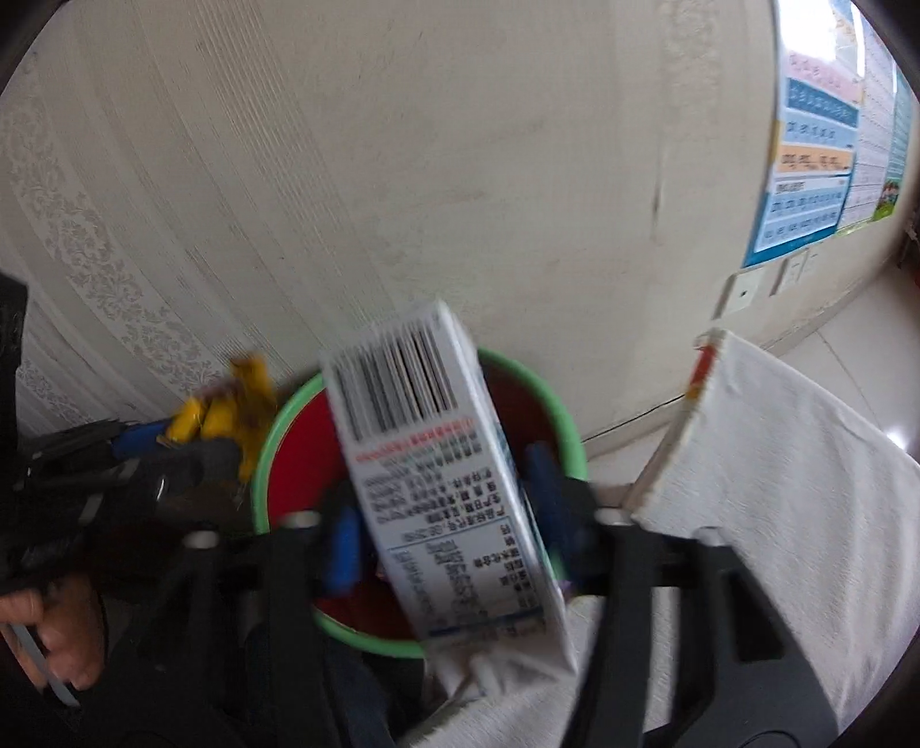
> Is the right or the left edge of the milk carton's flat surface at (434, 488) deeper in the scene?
The left edge
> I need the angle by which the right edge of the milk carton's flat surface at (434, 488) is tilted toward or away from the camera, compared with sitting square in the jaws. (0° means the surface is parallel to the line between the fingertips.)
5 deg toward the camera
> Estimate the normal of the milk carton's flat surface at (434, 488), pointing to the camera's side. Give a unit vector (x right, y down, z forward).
[-0.08, -0.15, -0.99]
